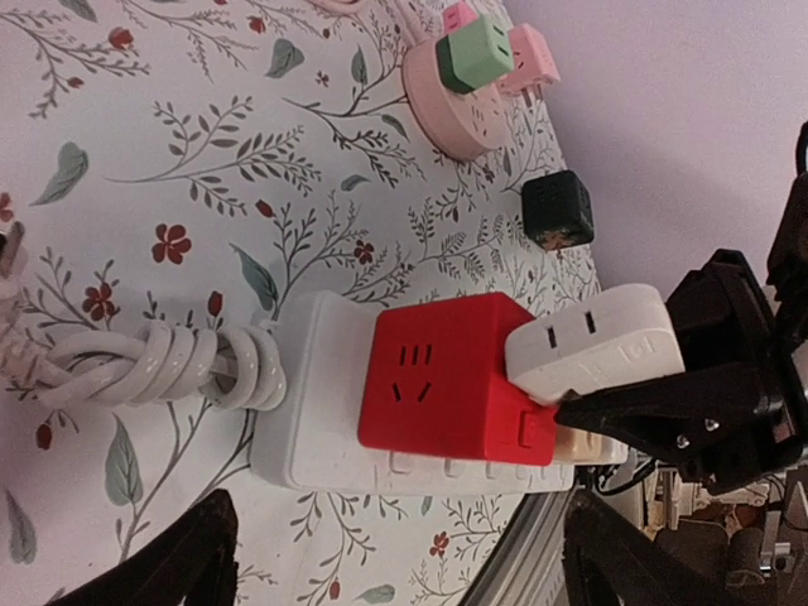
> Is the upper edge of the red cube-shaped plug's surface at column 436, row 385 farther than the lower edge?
Yes
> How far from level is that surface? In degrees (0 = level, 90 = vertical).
87°
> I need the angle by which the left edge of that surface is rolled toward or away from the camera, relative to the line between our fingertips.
Away by 37°
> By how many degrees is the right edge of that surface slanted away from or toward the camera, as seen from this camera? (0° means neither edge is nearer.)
Toward by 34°
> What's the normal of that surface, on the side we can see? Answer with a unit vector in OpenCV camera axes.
[-0.60, -0.37, -0.71]
